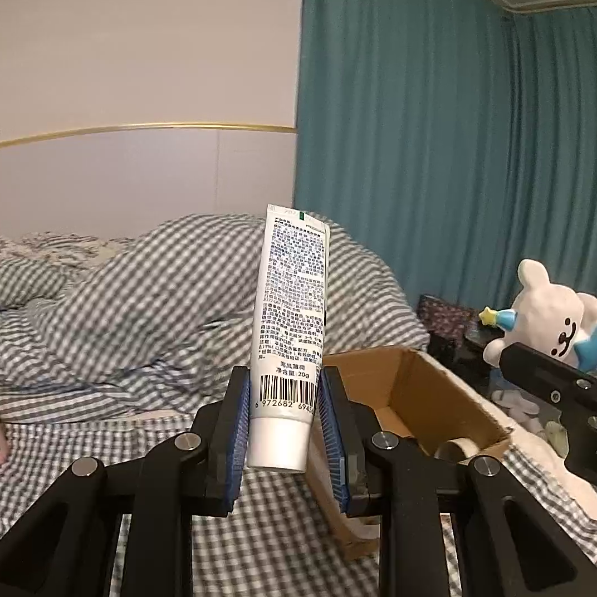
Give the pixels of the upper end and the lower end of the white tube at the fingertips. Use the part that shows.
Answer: (302, 207) and (275, 470)
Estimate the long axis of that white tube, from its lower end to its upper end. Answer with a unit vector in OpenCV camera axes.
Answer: (0.08, -0.87, 0.49)
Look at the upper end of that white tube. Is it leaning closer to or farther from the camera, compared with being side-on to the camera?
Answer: farther
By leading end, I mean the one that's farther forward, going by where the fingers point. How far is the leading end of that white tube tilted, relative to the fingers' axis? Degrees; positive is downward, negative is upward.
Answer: -44
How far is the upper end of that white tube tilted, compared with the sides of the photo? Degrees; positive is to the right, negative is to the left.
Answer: 6
